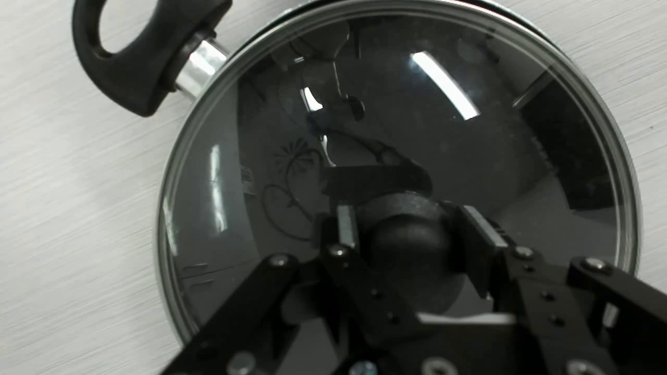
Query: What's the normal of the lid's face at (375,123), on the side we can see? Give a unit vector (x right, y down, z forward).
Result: x=-0.04, y=0.16, z=-0.99
